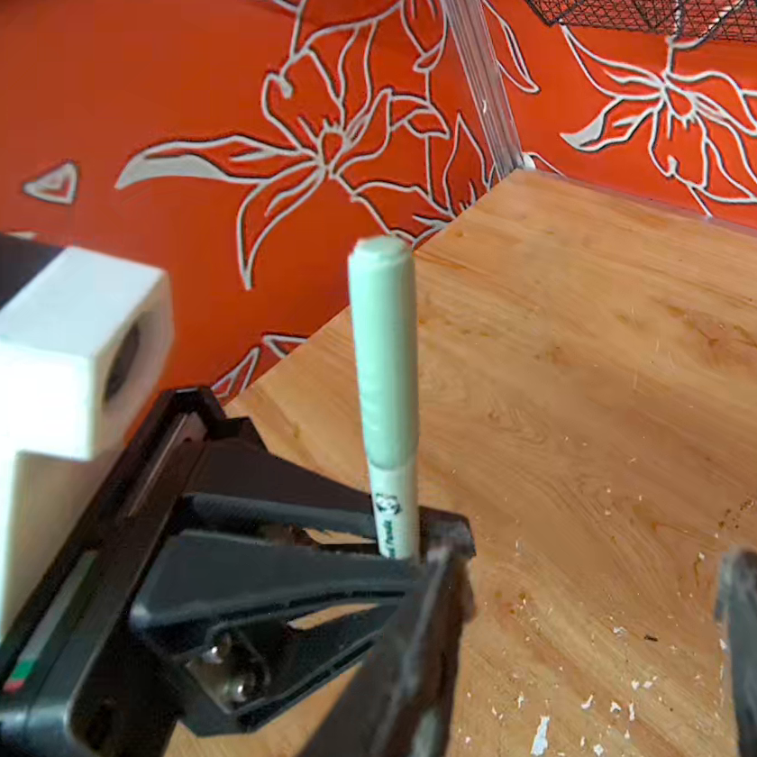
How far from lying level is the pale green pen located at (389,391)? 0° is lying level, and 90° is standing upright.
71°
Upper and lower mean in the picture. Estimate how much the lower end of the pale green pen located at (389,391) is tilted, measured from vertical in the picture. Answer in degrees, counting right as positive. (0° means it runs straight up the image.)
3
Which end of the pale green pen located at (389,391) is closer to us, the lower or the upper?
The upper end
